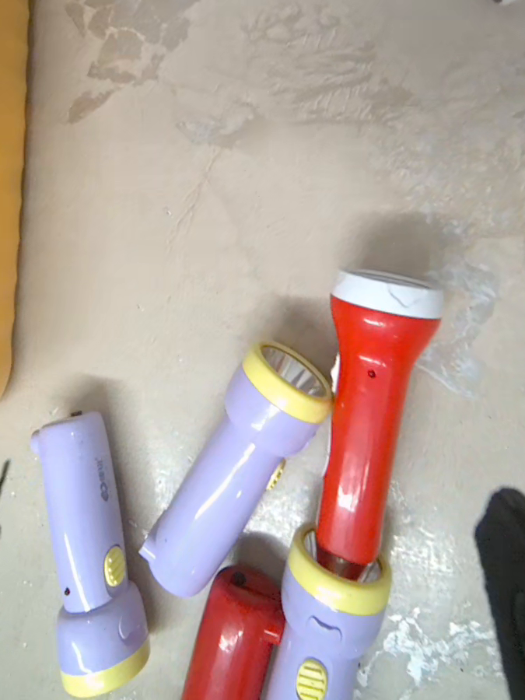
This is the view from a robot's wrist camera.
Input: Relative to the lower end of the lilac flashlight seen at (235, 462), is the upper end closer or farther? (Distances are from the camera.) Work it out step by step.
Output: Ends: upper (299, 354); lower (162, 586)
Axis, lower to upper (right, down, forward): [0.47, -0.77, -0.43]
Result: closer
